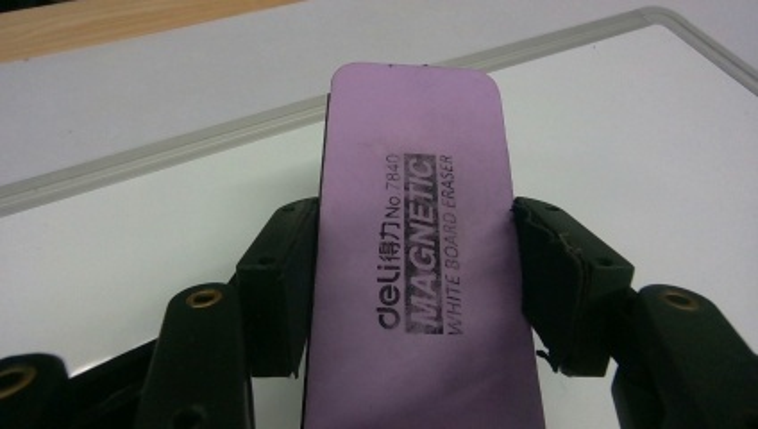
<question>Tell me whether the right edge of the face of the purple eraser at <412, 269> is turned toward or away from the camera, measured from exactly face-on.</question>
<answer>Away from the camera</answer>
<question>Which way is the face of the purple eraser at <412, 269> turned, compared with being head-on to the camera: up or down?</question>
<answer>Up</answer>
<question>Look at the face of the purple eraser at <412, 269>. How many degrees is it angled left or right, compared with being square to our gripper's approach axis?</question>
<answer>6 deg right</answer>
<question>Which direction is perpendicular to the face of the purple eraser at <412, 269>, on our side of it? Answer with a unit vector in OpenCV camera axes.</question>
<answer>[0.08, -0.36, -0.93]</answer>
